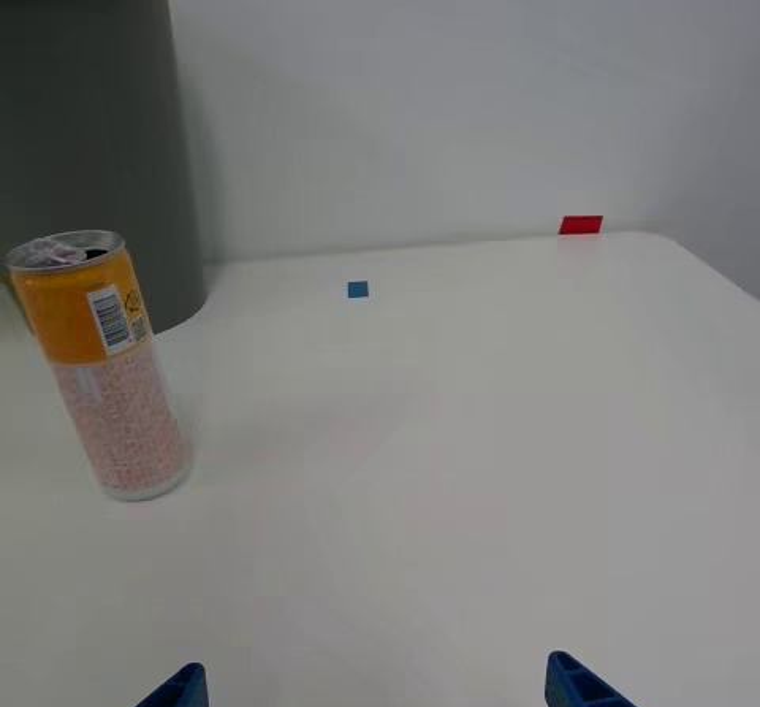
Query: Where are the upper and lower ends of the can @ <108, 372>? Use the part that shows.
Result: <56, 234> and <156, 496>
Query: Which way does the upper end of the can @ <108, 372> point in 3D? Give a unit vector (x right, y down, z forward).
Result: x=-0.06, y=-0.88, z=-0.46
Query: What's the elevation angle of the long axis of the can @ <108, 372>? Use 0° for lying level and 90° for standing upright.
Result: 88°
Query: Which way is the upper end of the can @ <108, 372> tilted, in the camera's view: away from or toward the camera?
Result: Toward
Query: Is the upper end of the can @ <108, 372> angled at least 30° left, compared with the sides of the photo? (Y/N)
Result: N
